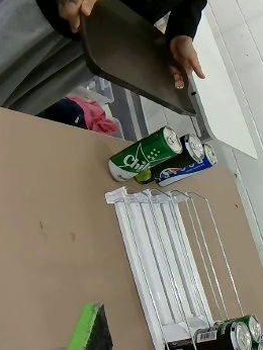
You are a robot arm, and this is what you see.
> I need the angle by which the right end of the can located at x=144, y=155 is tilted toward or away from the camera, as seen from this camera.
toward by 29 degrees
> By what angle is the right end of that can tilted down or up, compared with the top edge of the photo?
up by 28 degrees
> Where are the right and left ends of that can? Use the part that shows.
x=177, y=137 and x=110, y=173
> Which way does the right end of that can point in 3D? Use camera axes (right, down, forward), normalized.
[0.76, -0.39, -0.52]
